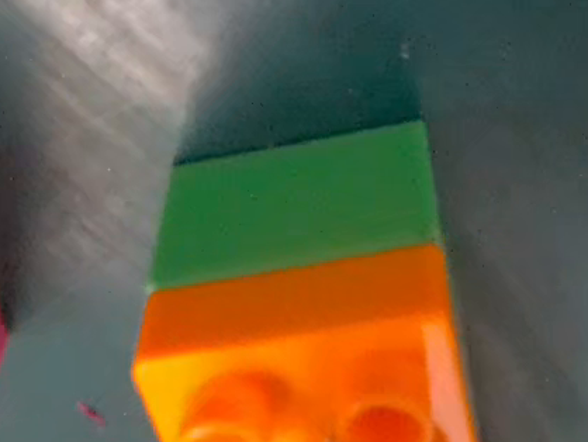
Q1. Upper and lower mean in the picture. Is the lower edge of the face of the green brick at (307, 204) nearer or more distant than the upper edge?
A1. Nearer.

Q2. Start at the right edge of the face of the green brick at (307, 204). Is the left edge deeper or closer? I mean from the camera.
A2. Deeper.

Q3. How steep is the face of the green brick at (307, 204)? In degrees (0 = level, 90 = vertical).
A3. 88 deg.

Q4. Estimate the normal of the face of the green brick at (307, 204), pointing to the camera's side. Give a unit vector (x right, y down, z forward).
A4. [-0.21, -0.77, -0.60]

